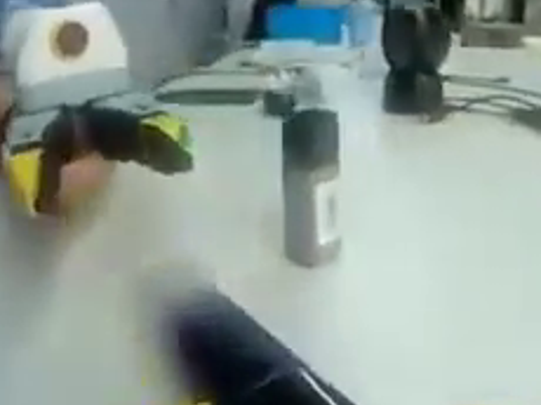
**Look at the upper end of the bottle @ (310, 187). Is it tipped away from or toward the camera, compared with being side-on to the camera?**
Toward.

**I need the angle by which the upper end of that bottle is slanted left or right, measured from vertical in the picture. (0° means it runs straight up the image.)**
2° left.

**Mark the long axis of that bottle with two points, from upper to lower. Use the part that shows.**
(308, 107) and (313, 267)

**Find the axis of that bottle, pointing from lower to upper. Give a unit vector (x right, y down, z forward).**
[-0.06, -0.94, -0.33]

